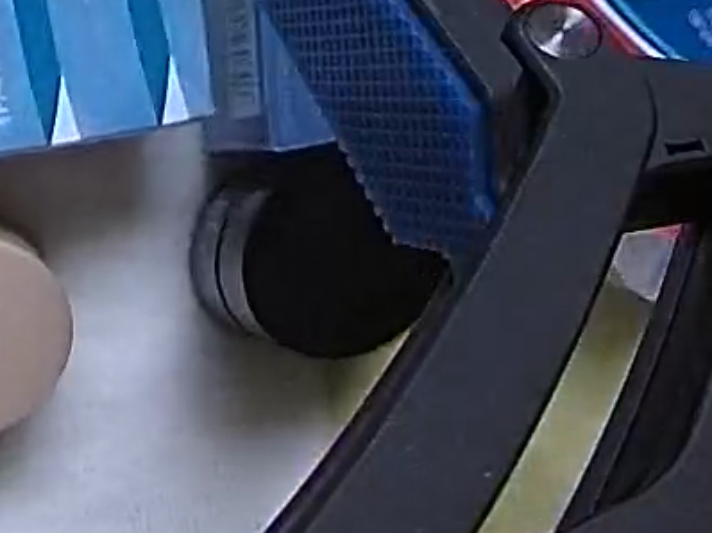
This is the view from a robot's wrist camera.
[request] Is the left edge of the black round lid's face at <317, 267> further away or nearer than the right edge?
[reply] Nearer
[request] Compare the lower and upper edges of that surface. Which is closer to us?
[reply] Upper
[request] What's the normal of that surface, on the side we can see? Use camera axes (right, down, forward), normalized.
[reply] (0.37, 0.13, -0.92)
